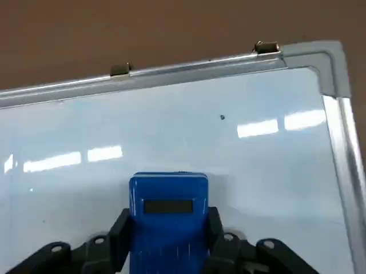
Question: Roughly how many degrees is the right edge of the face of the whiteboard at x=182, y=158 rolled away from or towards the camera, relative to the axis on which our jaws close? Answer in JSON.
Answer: {"direction": "towards", "degrees": 7}

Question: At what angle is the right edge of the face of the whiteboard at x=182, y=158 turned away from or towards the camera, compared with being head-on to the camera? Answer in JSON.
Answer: {"direction": "towards", "degrees": 7}

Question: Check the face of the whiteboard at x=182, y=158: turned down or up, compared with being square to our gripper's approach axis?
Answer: Up

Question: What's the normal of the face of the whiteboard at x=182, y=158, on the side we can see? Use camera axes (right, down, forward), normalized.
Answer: (-0.13, -0.11, -0.99)

